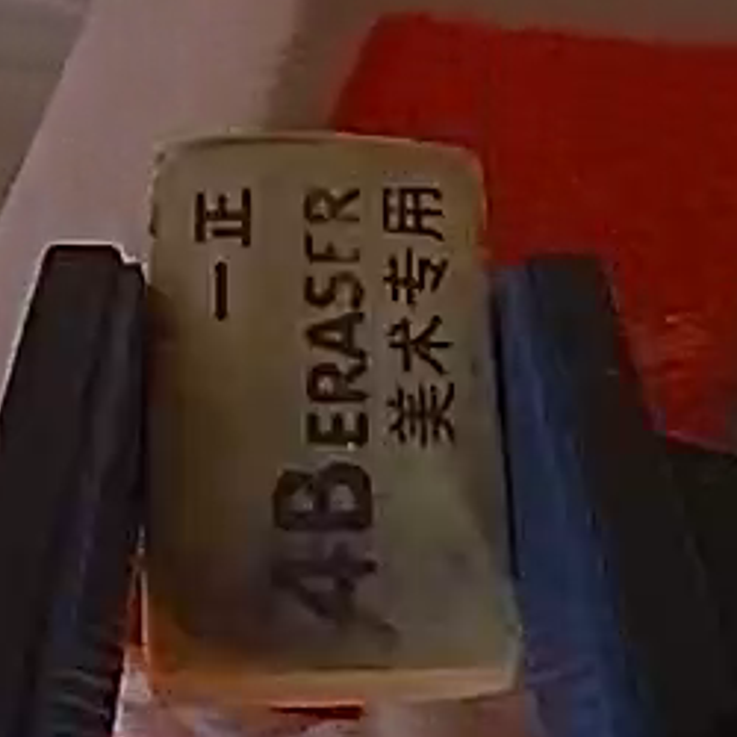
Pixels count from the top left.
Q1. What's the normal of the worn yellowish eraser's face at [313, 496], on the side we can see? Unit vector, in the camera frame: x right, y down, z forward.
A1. x=0.03, y=-0.30, z=-0.95

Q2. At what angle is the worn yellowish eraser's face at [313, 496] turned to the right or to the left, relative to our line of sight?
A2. 0 degrees

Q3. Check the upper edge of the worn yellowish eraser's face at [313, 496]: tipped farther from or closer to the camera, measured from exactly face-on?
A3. farther

